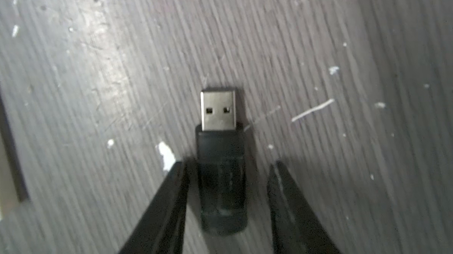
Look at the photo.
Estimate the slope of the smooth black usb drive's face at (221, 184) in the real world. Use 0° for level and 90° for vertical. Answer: 6°
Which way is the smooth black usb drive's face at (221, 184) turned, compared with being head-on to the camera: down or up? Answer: down
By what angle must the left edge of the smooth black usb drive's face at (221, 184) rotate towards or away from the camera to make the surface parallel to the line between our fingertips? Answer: turn it away from the camera by 1°
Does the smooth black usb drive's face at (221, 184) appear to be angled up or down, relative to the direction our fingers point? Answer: up
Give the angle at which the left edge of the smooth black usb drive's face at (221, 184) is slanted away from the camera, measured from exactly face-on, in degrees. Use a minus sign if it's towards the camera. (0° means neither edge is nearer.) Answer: 2
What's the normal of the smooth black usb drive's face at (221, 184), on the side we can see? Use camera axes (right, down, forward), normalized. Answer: (-0.02, 0.34, -0.94)
